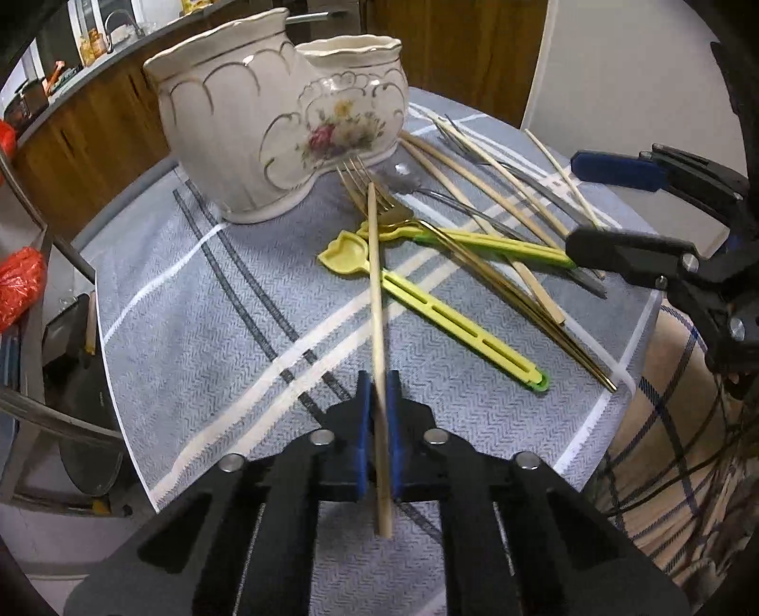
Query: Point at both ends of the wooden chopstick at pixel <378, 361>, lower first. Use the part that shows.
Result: <385, 538> and <371, 182>
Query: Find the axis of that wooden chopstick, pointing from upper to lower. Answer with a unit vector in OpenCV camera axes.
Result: x=0.04, y=0.89, z=-0.45
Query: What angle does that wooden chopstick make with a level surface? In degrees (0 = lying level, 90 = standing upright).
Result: 1 degree
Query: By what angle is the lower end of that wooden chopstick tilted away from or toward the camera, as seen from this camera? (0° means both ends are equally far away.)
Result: toward the camera by 25 degrees
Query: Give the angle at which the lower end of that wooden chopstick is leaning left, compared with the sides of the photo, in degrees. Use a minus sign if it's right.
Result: -2
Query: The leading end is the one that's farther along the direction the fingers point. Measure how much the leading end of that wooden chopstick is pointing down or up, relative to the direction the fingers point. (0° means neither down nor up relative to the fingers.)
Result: up by 48 degrees
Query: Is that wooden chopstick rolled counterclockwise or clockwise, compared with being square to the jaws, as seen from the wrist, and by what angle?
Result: counterclockwise by 3 degrees
